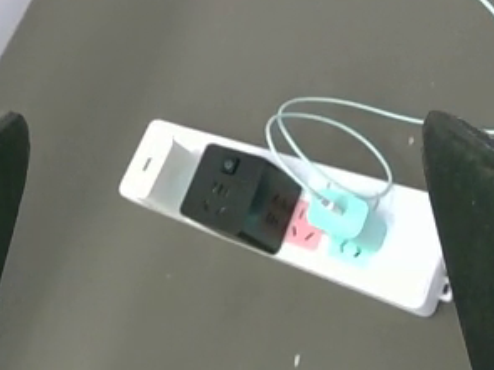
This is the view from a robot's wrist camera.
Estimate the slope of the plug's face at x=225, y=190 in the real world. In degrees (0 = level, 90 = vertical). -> 3 deg
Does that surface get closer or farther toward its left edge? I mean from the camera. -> Farther
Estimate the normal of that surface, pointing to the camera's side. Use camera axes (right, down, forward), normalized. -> (-0.50, -0.30, -0.81)
